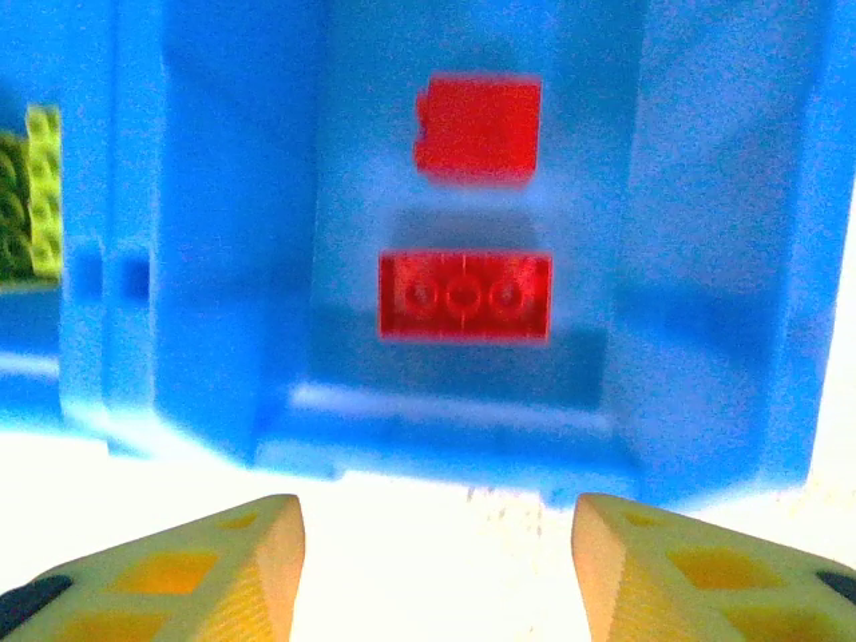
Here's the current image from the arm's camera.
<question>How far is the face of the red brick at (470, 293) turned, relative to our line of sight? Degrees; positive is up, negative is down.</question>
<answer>-3</answer>
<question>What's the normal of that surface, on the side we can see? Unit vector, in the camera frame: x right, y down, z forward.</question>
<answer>[-0.08, 0.11, -0.99]</answer>
